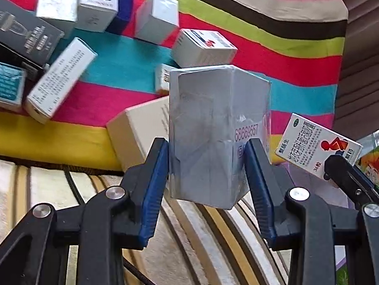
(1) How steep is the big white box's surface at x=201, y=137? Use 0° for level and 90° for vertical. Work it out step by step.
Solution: Normal (right, down, forward): x=-0.45, y=0.14, z=-0.88
Up: x=0.60, y=-0.19, z=-0.78
Result: 67 deg
